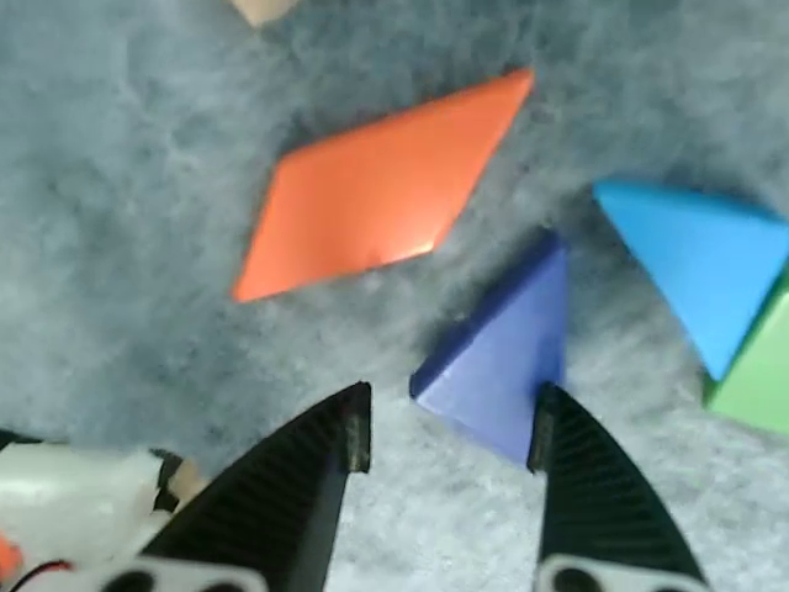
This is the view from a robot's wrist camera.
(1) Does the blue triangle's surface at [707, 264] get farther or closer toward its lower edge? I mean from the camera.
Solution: Farther.
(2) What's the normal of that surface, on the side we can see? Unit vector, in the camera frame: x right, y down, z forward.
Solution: [-0.20, 0.49, -0.85]
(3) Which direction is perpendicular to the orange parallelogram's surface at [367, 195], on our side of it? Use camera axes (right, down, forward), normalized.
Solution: [-0.16, 0.51, -0.85]
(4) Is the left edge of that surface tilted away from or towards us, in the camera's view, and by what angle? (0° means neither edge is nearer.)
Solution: 13 degrees away.
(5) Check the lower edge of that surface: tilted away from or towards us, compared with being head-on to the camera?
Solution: Away.
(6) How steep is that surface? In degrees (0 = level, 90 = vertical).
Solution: 1 degree.
